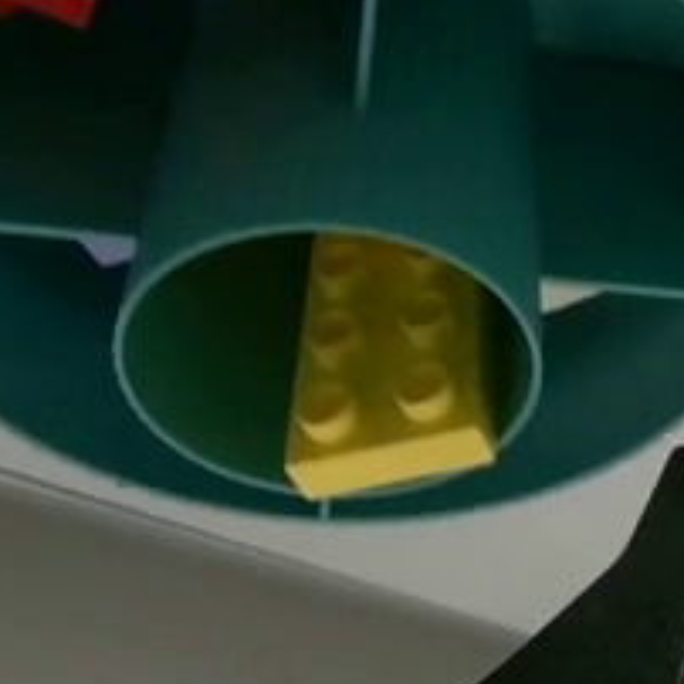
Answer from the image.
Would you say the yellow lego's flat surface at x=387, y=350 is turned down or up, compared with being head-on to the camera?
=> up
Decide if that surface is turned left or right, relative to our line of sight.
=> left
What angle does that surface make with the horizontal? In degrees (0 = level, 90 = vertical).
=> 82 degrees
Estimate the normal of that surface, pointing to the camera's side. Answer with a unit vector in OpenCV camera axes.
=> [-0.32, -0.54, -0.77]
